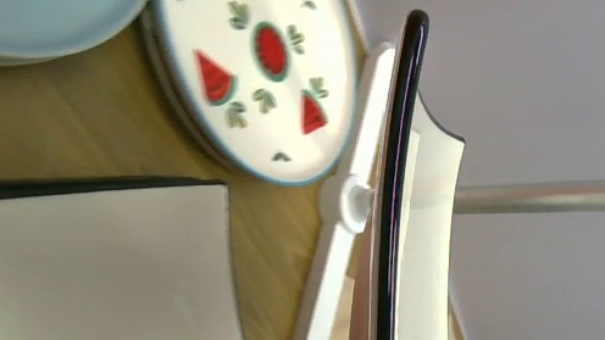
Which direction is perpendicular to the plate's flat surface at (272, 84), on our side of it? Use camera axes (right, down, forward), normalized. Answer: x=0.78, y=-0.11, z=-0.62
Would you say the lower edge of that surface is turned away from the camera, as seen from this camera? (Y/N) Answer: N
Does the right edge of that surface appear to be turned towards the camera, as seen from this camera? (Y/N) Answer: N
